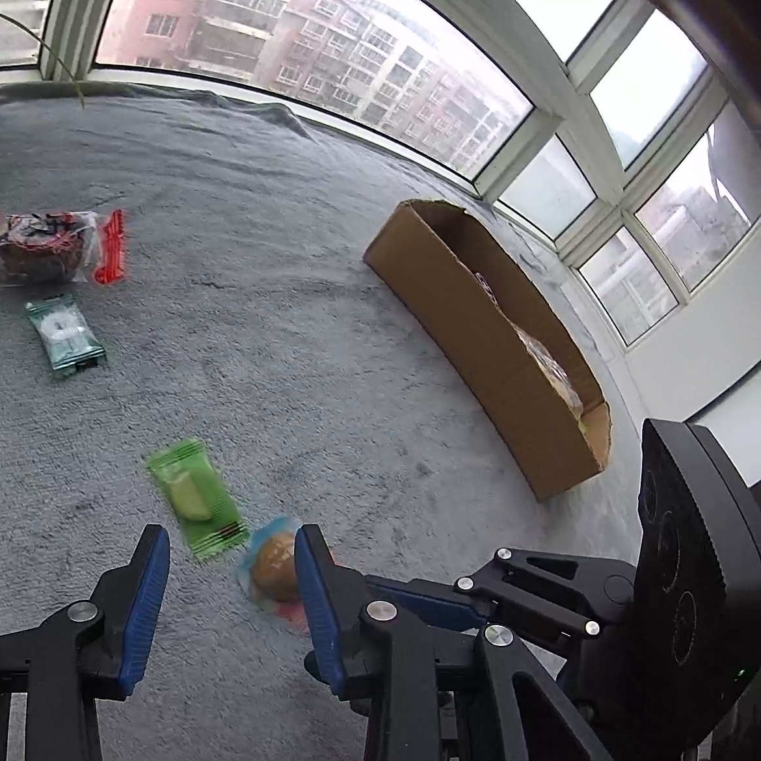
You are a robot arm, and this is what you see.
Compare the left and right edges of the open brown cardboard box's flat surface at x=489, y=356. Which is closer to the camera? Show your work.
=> Normal (right, down, forward): (-0.57, 0.37, -0.74)
Result: The right edge
